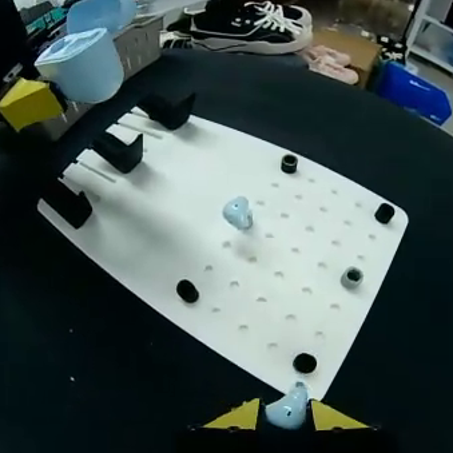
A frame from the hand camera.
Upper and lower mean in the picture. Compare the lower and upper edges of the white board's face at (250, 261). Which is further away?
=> upper
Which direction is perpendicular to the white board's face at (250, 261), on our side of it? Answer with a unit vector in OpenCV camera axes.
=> [-0.12, -0.53, -0.84]
